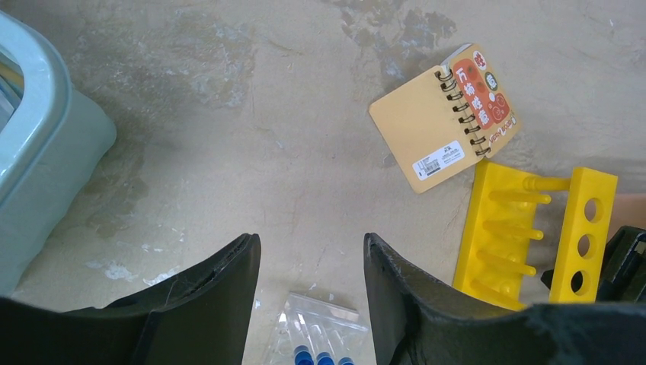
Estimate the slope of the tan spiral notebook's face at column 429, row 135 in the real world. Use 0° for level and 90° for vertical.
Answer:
22 deg
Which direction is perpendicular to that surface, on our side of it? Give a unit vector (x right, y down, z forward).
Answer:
x=-0.10, y=0.23, z=-0.97
